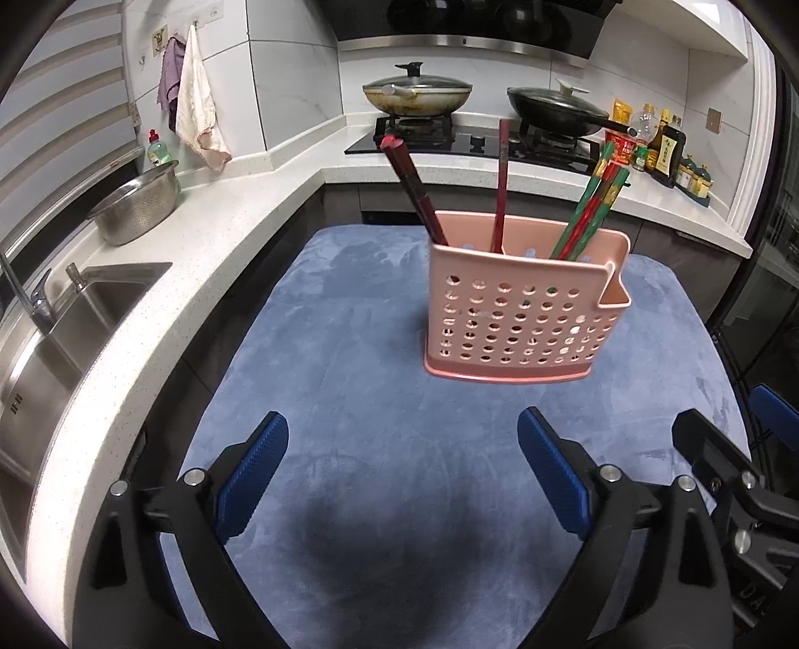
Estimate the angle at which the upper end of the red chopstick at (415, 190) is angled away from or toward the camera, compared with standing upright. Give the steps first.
Ends: upper (387, 134); lower (442, 247)
Axis, lower to upper (right, down, forward): (-0.40, -0.51, -0.76)
Up: (-0.05, -0.67, -0.74)
Result: 10 deg toward the camera
